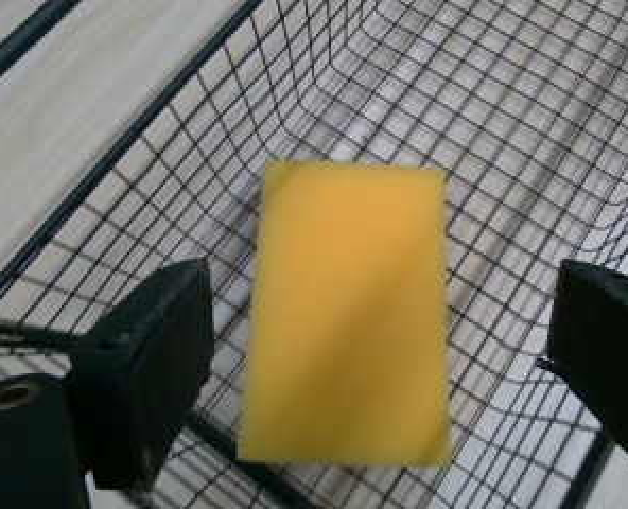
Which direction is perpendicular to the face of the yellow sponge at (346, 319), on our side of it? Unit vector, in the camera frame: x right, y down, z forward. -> x=-0.03, y=-0.30, z=-0.95
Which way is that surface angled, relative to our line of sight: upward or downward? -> Upward.
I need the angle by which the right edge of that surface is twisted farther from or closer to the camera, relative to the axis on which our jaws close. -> 1° farther from the camera.
